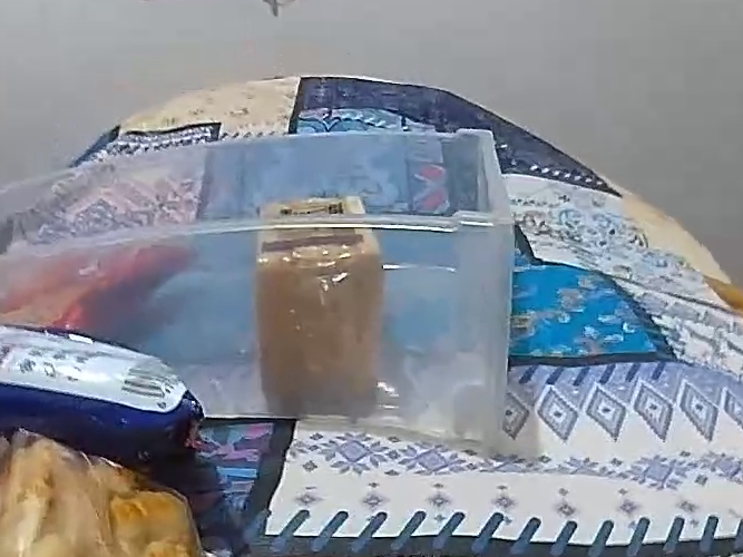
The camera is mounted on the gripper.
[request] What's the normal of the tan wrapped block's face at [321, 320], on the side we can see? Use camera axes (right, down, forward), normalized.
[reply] [-0.15, 0.43, -0.89]
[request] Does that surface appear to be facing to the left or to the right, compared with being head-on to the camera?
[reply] left
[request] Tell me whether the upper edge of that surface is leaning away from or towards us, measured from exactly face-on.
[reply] towards
